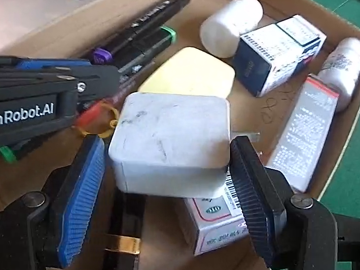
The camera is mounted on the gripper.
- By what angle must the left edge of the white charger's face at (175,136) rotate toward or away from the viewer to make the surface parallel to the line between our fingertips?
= Turn it 1° toward the viewer
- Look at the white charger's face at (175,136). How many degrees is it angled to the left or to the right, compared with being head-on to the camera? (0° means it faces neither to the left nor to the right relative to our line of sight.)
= 1° to the right
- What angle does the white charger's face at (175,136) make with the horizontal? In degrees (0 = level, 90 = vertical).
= 8°
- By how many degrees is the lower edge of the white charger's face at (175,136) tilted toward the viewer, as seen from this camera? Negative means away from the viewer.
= 40
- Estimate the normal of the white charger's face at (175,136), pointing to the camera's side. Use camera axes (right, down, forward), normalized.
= (0.03, -0.65, -0.76)
